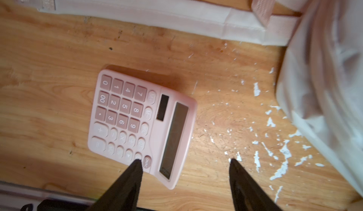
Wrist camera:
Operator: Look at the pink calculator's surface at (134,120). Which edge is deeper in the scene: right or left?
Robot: left
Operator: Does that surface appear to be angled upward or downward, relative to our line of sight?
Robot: down
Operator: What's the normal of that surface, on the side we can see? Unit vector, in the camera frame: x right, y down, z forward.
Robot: (-0.14, 0.19, -0.97)
